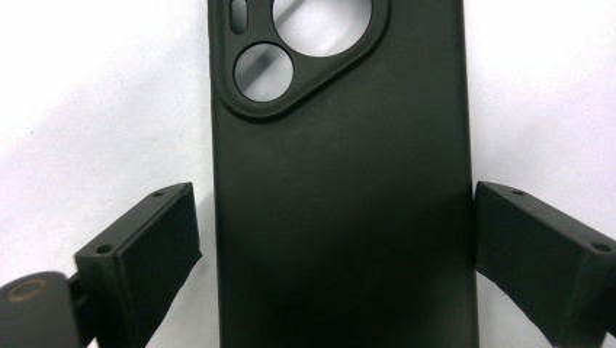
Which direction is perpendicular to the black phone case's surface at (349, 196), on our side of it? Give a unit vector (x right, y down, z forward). [-0.07, 0.02, -1.00]
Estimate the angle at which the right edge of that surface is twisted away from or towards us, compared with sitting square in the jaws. Towards by 4°.
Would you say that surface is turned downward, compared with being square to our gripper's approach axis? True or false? False.
